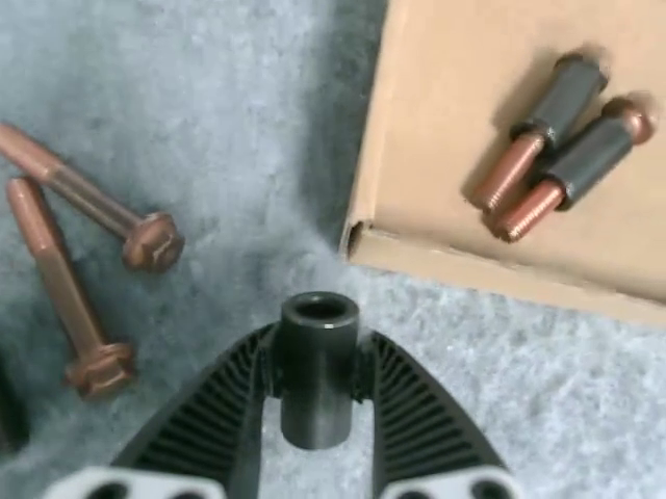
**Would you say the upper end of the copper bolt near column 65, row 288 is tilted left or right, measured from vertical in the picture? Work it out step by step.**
Ends: upper column 19, row 177; lower column 110, row 392
Result: left

